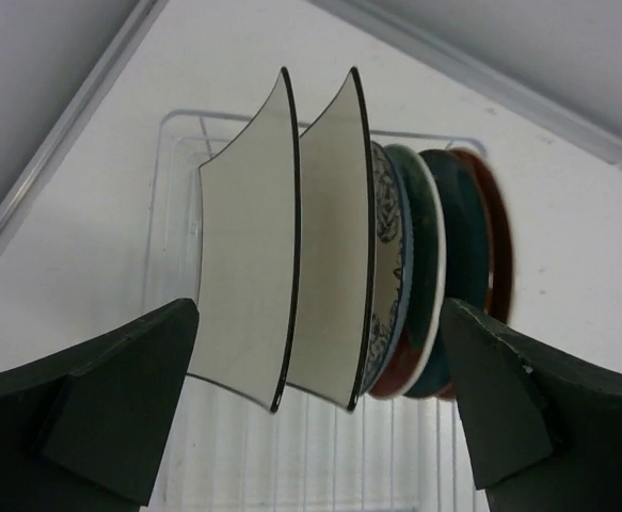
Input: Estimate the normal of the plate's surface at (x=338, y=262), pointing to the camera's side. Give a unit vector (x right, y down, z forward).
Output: x=-0.87, y=-0.14, z=-0.47
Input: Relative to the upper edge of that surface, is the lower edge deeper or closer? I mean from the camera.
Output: Closer.
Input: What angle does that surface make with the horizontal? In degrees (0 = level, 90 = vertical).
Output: 66°.
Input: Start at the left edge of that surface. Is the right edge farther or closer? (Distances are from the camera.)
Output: Closer.
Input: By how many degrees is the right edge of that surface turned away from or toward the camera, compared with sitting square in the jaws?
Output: 57° toward the camera.
